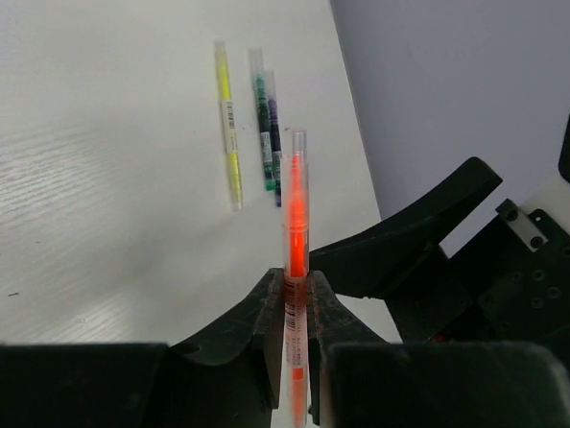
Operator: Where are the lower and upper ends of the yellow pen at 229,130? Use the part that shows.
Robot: 238,209 and 219,41
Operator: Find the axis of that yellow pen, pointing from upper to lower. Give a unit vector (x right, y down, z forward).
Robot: (0.11, 0.99, 0.01)
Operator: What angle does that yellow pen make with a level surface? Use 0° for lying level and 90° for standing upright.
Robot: 1 degree
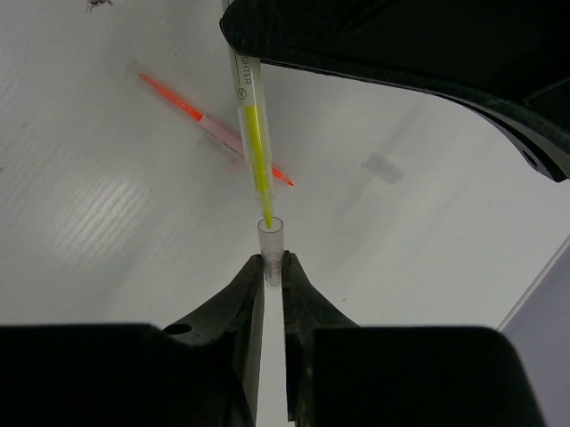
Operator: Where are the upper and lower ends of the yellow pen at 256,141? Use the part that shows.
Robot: 241,46 and 270,228
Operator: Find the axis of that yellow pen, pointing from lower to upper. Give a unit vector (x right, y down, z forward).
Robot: (-0.13, -0.92, -0.37)
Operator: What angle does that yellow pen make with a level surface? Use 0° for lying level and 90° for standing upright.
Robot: 3 degrees
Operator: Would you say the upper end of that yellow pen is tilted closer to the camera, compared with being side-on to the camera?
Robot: yes
